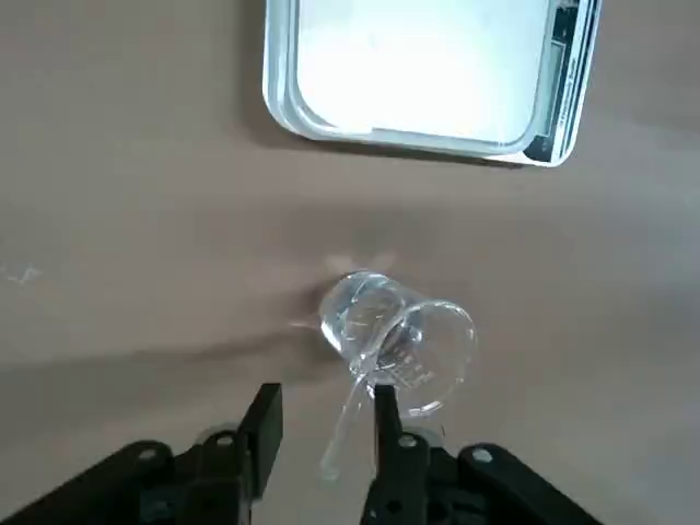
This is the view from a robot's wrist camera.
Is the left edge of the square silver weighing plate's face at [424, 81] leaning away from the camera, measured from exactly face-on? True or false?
false
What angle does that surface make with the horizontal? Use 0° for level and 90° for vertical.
2 deg
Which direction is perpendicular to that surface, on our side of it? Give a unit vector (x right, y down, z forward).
[0.41, 0.24, -0.88]
